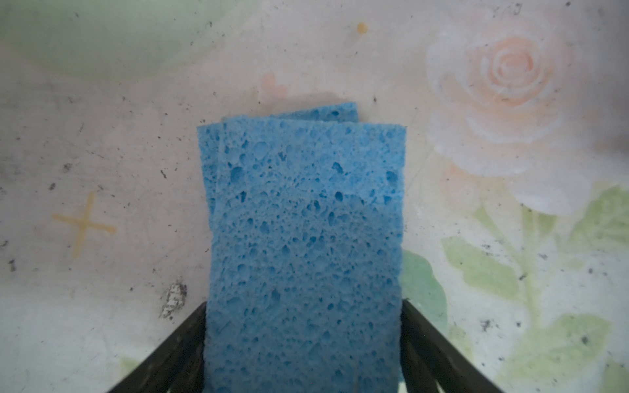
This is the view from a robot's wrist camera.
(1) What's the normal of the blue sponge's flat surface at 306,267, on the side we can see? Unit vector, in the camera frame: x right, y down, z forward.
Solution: x=0.05, y=-0.05, z=-1.00
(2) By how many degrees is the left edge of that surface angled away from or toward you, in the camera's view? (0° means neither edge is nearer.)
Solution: 1° toward me
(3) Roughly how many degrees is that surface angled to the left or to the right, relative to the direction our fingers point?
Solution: 0°
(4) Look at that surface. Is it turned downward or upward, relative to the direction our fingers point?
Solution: upward
